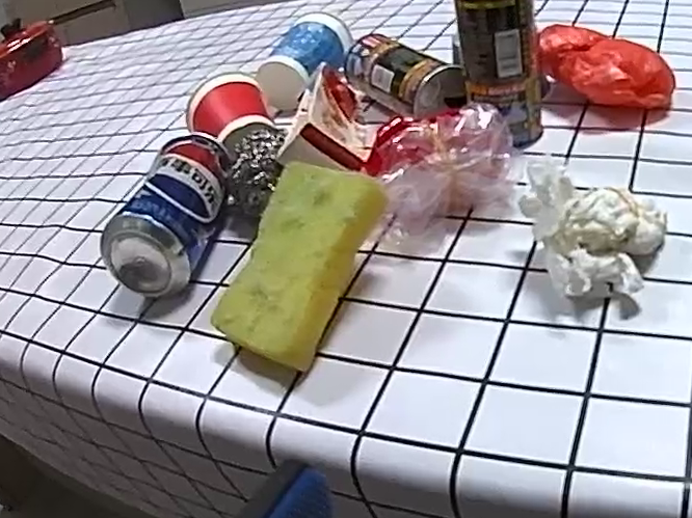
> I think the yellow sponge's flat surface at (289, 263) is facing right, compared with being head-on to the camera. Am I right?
nope
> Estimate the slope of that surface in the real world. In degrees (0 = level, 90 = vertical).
24°
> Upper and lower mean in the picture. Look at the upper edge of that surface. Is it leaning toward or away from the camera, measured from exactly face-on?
away from the camera
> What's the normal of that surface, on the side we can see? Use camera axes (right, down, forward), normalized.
x=-0.49, y=-0.45, z=-0.75
